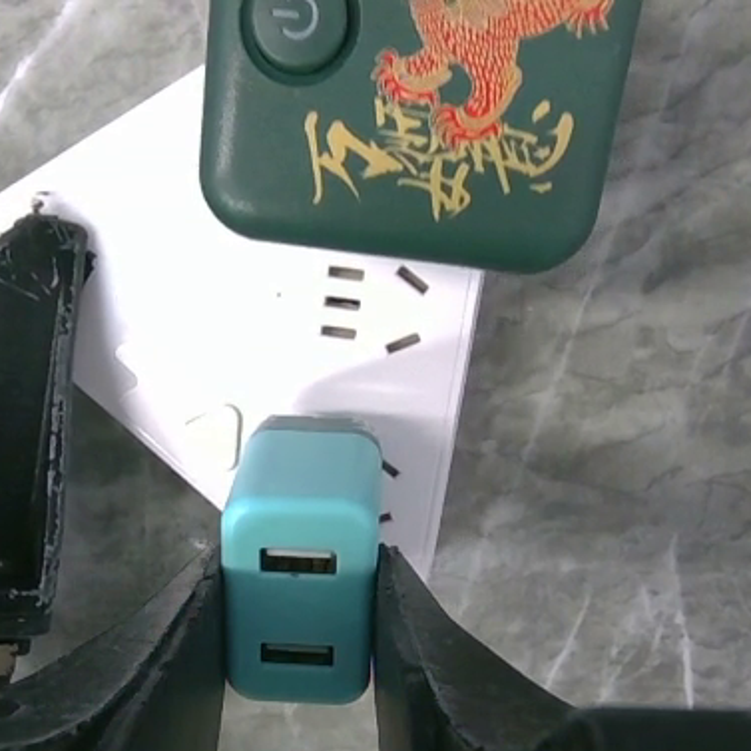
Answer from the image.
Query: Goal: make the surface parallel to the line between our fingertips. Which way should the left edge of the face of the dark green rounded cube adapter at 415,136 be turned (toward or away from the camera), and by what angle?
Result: turn it toward the camera by 8 deg
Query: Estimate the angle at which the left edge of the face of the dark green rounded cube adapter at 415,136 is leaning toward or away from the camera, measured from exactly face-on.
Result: away from the camera by 2 deg
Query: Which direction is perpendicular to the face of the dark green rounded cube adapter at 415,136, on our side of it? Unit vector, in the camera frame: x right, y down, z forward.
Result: (-0.08, 0.22, -0.97)
